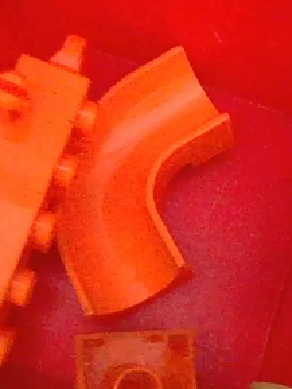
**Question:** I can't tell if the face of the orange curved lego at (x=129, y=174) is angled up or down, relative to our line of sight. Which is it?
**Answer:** up

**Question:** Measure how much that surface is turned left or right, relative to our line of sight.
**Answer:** right by 7 degrees

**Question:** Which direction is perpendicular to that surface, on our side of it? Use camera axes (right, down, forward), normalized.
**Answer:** [0.14, -0.26, -0.96]

